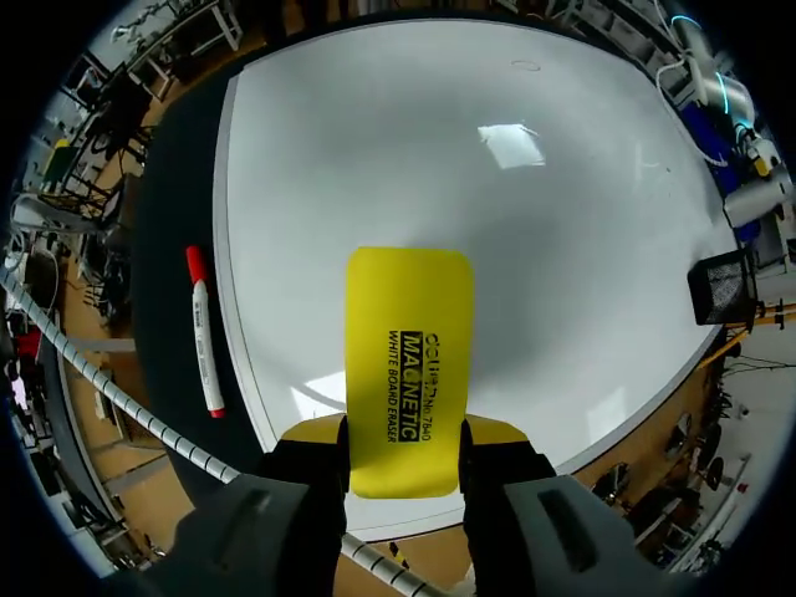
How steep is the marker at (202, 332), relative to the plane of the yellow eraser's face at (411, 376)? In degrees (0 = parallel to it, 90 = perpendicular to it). 5 degrees
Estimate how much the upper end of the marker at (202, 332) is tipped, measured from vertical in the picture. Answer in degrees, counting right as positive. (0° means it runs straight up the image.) -6
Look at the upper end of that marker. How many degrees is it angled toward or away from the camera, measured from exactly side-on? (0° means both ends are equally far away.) away by 8 degrees
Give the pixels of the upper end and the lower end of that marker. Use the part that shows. (199, 245) and (218, 418)
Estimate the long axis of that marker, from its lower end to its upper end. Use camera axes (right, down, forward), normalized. x=-0.20, y=-0.97, z=0.14
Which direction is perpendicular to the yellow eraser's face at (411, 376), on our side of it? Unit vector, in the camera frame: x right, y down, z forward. x=0.05, y=-0.08, z=-1.00
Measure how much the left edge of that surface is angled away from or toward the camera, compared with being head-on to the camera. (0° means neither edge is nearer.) toward by 6 degrees
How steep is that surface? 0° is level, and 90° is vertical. 5 degrees
